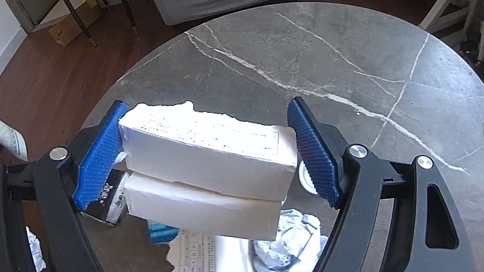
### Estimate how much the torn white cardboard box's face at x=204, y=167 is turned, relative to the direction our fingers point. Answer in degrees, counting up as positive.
3

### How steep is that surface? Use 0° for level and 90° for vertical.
62 deg.

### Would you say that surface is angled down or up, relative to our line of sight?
Down.

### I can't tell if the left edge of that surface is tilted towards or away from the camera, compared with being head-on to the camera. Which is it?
Away from the camera.

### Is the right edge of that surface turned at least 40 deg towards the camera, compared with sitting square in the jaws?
No.

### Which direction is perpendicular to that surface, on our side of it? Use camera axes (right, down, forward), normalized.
[-0.17, 0.56, -0.81]

